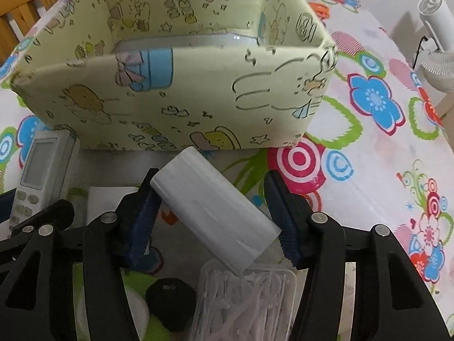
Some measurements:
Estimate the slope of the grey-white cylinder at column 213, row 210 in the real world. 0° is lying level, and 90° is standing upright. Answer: 0°
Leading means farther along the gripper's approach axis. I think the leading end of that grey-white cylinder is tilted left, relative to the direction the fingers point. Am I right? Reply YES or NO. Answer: YES
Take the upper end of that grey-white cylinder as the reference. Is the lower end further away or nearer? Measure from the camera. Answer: nearer
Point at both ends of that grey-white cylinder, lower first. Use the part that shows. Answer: column 258, row 257 and column 170, row 161
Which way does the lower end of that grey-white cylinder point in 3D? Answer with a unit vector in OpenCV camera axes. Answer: [0.68, 0.69, -0.25]
